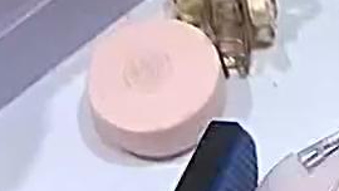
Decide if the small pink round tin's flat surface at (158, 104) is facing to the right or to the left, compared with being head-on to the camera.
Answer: Left.
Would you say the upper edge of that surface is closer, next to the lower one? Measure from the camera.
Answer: Nope.
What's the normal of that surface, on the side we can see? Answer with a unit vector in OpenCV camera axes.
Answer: x=-0.19, y=-0.52, z=-0.83
